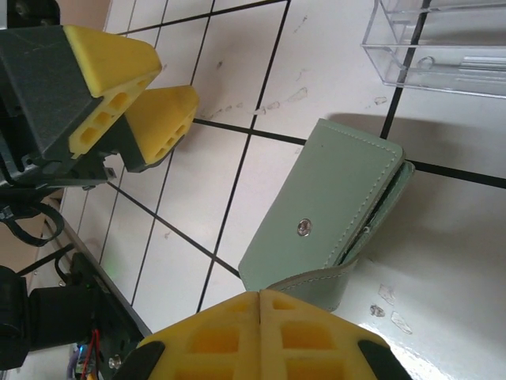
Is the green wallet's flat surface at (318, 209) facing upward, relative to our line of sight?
yes
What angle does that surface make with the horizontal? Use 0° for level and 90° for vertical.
16°
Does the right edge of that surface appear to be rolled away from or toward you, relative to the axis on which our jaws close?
toward me
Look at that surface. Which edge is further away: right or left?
the left edge
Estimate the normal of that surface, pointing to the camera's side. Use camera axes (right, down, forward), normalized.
(-0.78, -0.33, -0.53)
